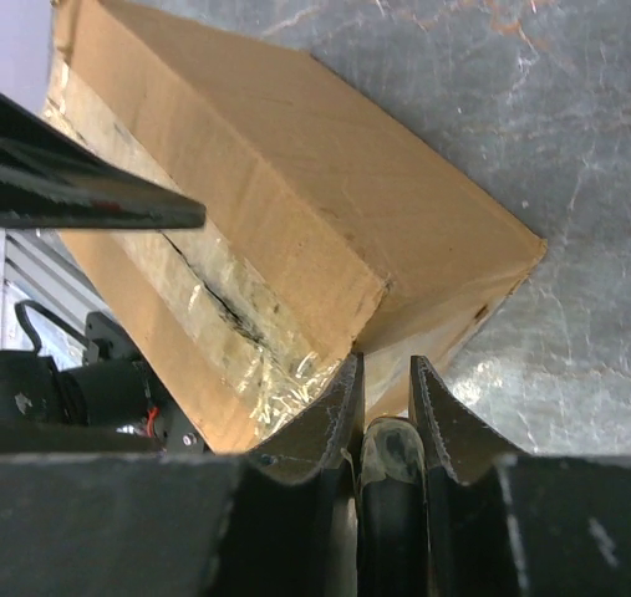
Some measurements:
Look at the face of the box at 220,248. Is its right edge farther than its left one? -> nope
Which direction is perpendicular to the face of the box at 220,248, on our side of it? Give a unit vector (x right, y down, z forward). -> x=-0.67, y=0.14, z=-0.73
